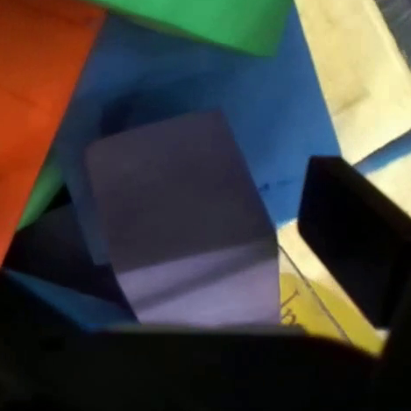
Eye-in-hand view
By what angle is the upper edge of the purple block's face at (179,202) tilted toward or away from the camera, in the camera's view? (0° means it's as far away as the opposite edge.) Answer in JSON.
{"direction": "away", "degrees": 24}

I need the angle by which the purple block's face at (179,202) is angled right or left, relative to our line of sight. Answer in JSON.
{"direction": "left", "degrees": 2}

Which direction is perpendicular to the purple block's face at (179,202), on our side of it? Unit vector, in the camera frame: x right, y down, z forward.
x=0.00, y=-0.41, z=-0.91

